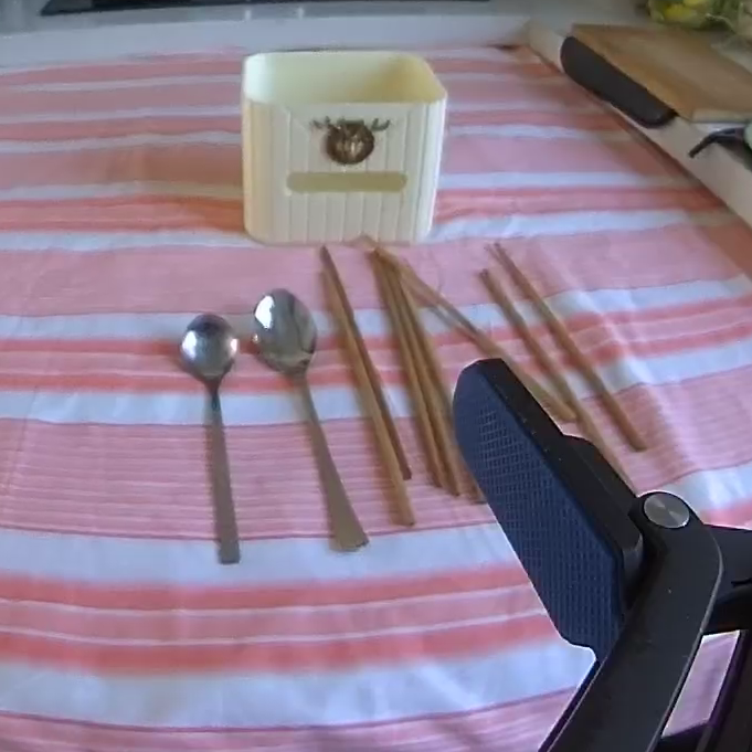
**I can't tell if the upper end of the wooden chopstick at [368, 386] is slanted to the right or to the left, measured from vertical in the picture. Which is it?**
To the left.

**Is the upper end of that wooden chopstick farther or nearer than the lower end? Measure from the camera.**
Farther.

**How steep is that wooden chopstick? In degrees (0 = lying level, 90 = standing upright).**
0°.

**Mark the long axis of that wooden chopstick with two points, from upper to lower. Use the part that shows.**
[320, 246] and [412, 526]

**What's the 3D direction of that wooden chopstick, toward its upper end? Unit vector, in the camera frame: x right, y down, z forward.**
[-0.25, -0.69, 0.67]

